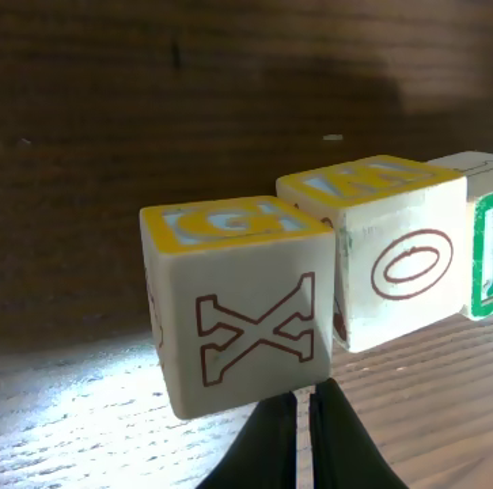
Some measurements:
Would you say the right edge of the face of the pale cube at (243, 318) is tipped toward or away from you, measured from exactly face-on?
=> away
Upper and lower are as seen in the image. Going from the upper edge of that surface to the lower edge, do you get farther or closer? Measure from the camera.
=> farther
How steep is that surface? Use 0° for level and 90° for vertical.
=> 3 deg
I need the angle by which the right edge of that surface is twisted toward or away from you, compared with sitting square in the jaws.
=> 22 deg away
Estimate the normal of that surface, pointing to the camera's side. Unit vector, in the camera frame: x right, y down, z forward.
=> (0.27, 0.33, -0.91)
